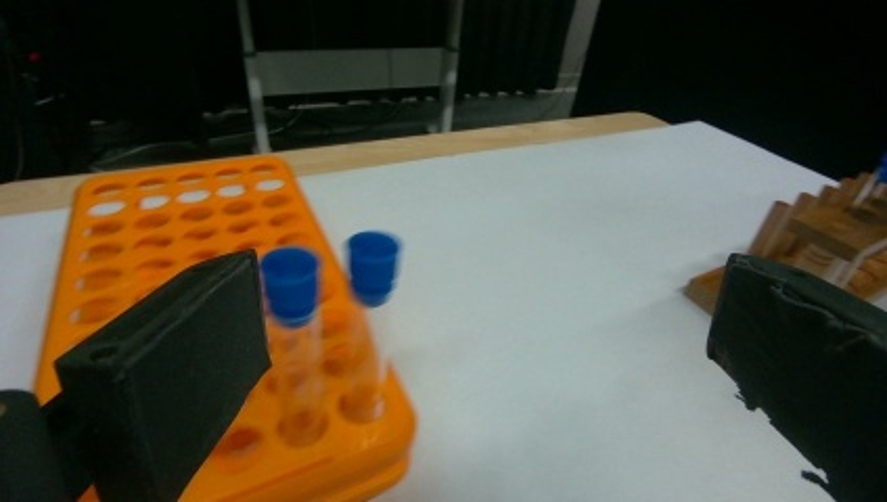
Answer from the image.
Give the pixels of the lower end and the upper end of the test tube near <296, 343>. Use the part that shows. <303, 444> and <289, 247>
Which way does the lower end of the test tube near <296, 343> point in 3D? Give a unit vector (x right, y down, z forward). (-0.15, 0.79, 0.60)
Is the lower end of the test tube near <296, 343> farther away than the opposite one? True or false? True
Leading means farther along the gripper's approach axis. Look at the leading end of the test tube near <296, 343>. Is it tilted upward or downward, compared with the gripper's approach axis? Downward
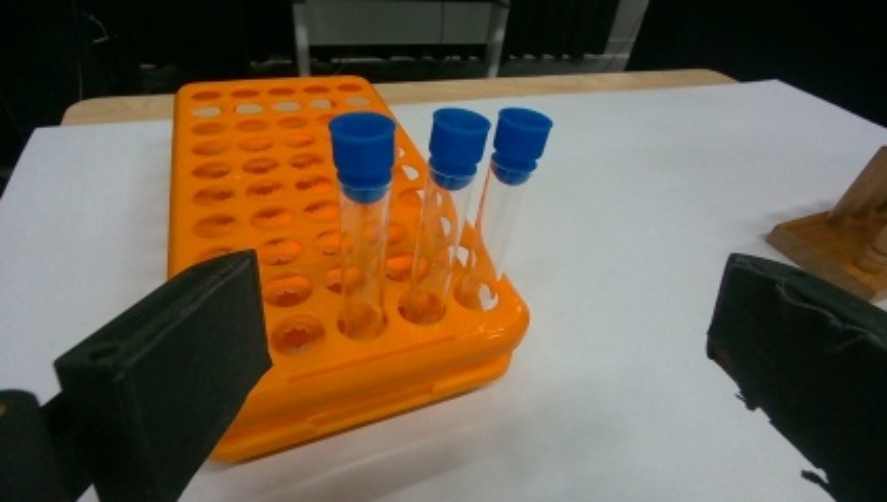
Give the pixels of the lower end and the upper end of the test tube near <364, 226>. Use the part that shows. <362, 337> and <367, 113>
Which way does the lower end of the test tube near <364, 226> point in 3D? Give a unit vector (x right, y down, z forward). (-0.14, 0.70, 0.70)
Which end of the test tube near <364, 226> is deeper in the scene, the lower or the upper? The lower end
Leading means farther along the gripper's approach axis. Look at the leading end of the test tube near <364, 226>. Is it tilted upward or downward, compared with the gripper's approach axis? Downward
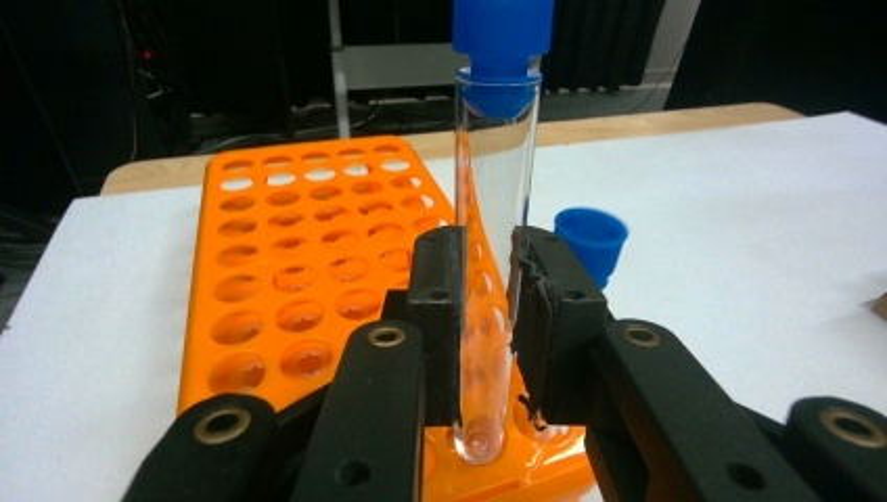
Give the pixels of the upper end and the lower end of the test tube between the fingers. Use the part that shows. <501, 70> and <480, 464>
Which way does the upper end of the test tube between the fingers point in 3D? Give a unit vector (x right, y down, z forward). (0.00, -0.90, -0.43)
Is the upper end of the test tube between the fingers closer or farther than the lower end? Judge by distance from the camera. Closer
